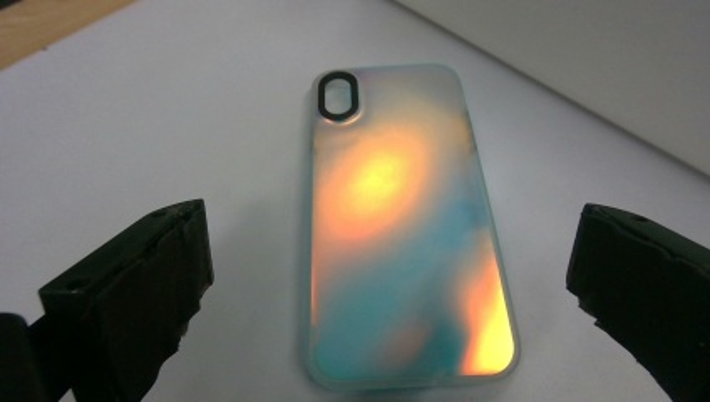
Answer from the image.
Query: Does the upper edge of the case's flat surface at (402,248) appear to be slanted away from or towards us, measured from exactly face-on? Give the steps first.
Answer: Normal (right, down, forward): [0.00, -0.46, -0.89]
Result: Away
